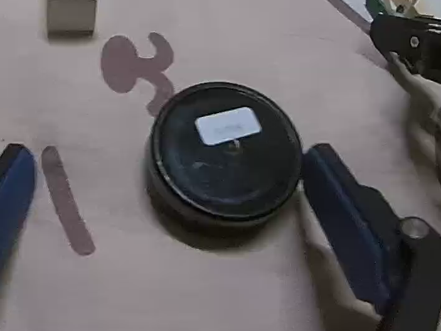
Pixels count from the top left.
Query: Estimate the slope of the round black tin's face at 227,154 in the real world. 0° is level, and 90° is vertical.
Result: 3°
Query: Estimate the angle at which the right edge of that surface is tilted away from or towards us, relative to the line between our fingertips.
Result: away from us by 6°
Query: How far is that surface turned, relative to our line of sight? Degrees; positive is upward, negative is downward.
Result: 25
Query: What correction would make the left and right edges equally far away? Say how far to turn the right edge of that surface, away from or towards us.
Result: turn it towards us by 16°
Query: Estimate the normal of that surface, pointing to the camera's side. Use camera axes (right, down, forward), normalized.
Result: (0.24, -0.38, -0.89)
